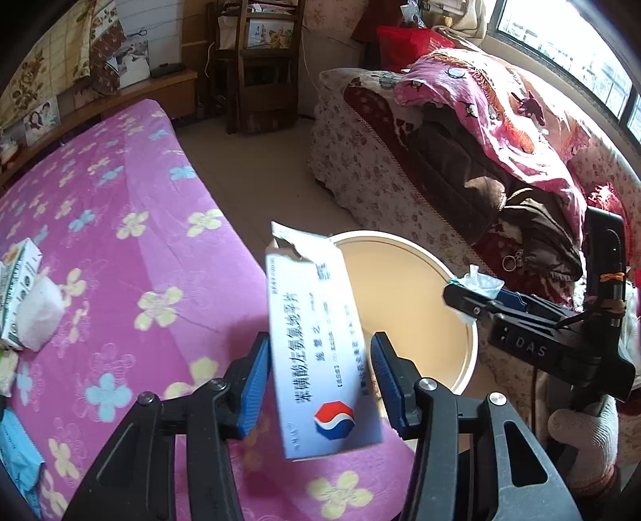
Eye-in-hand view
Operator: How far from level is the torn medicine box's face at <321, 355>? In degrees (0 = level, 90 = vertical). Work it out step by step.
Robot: Normal (right, down, forward): [0.16, -0.60, -0.79]
Up: [0.17, -0.60, -0.78]
Result: 1°
